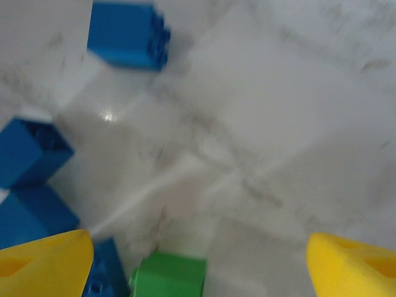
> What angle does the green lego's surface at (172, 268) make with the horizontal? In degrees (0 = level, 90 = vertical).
89 degrees
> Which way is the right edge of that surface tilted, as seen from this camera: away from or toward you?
away from me
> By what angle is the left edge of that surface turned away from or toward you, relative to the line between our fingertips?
6 degrees toward me
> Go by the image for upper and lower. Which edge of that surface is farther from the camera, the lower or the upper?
the upper edge
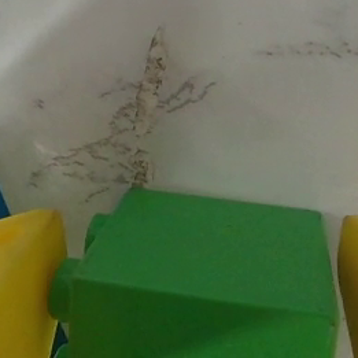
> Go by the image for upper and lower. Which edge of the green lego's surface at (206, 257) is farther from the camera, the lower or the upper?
the upper edge
